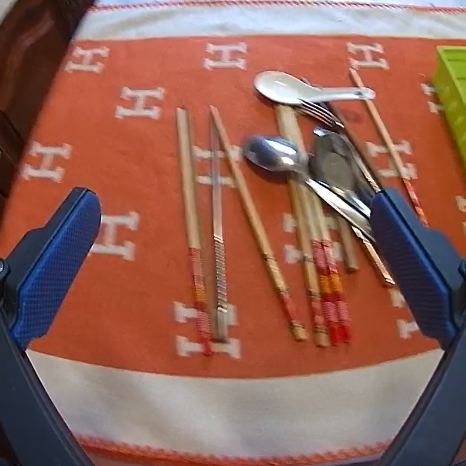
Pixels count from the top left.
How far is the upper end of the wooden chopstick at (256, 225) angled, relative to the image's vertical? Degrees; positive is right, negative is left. -21
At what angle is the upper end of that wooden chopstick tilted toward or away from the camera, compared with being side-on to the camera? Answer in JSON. {"direction": "away", "degrees": 20}
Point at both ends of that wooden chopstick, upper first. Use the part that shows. (211, 106) and (302, 340)
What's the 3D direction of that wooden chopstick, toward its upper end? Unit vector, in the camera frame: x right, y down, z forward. x=-0.31, y=-0.90, z=0.30
